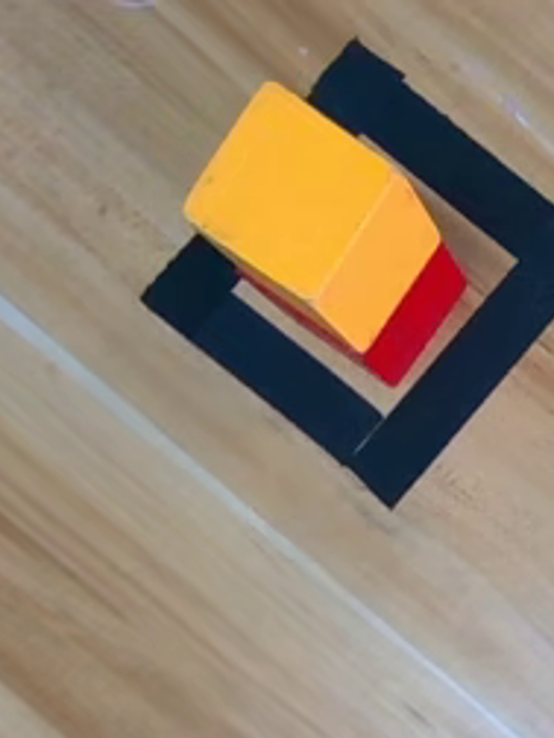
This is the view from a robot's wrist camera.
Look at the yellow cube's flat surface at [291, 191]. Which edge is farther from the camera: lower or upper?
the upper edge
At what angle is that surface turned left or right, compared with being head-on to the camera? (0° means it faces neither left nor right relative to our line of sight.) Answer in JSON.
{"direction": "left", "degrees": 21}
